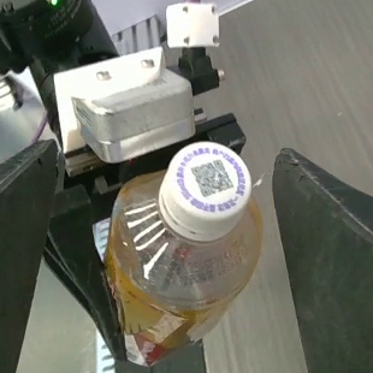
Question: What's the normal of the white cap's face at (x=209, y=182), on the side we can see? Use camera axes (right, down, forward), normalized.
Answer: [0.06, -0.41, -0.91]

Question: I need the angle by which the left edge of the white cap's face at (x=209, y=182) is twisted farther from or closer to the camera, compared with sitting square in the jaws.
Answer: 2 degrees closer to the camera

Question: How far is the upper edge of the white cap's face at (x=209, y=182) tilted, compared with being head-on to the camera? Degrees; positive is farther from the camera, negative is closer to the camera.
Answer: 25

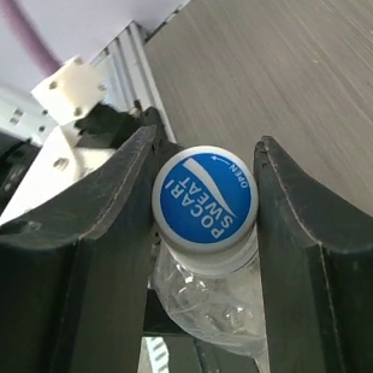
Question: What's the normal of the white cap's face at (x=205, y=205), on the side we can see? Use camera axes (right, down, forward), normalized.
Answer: [-0.12, -0.23, -0.97]

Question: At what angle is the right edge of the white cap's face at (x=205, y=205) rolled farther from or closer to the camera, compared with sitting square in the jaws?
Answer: 4 degrees closer to the camera

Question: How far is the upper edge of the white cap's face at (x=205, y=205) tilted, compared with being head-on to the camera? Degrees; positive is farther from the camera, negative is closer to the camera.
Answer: 11

